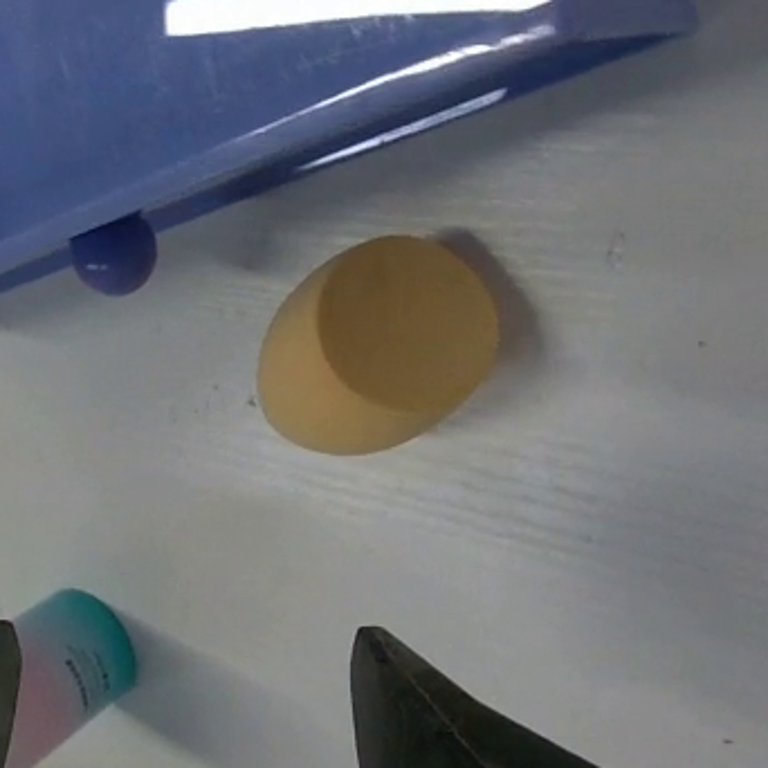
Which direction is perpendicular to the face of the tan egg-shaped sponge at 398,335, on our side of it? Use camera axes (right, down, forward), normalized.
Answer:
[0.36, -0.28, -0.89]
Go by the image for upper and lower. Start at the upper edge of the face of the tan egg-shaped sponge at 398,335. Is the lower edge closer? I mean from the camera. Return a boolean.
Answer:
true
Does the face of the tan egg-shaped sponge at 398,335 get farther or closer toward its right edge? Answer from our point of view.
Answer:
farther
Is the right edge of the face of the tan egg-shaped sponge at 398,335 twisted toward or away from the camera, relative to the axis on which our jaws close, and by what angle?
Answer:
11° away
